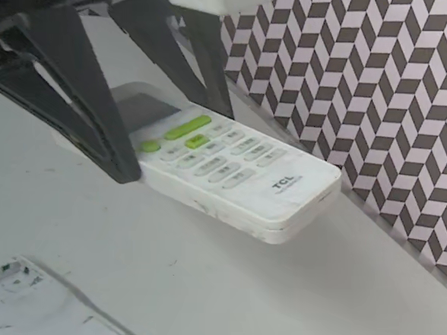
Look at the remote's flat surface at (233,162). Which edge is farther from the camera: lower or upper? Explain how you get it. Normal (right, down, forward): x=-0.05, y=-0.80, z=-0.60
Result: The upper edge
